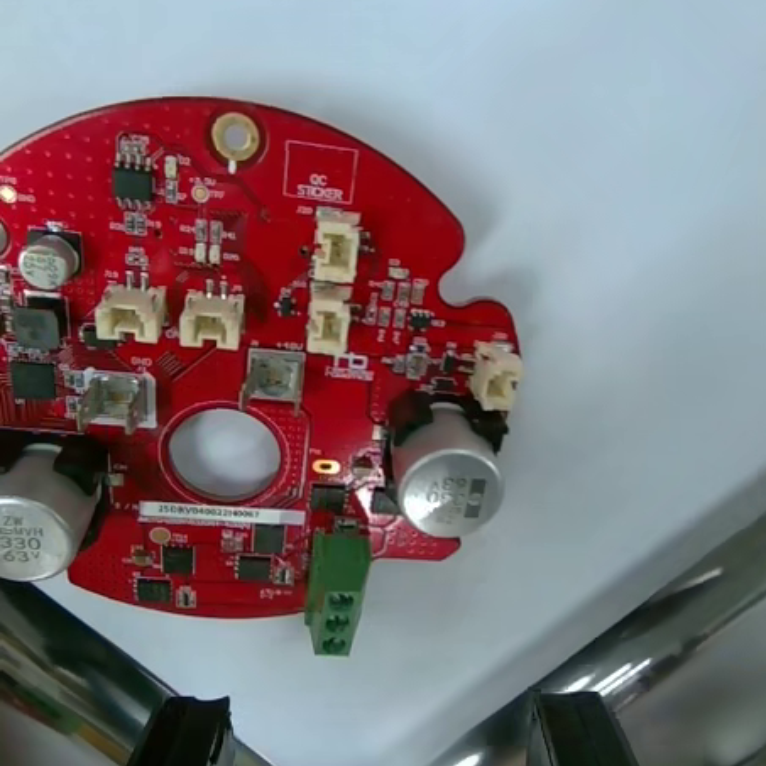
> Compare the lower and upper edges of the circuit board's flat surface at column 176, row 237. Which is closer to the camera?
Upper
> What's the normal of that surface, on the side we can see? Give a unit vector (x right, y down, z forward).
[0.08, 0.46, -0.89]
